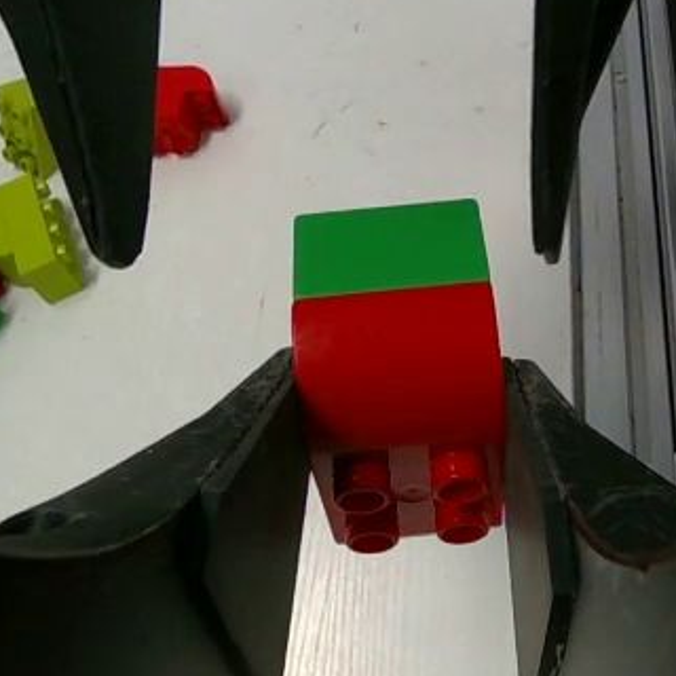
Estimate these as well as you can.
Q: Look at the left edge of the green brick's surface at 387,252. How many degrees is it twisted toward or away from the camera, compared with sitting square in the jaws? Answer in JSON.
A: {"direction": "away", "degrees": 1}
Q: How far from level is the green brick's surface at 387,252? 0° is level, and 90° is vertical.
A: 9 degrees
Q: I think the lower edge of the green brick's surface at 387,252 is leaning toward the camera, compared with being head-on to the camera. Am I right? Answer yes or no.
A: Yes
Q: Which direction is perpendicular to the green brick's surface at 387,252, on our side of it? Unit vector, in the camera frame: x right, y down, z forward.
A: [-0.12, -0.58, -0.81]
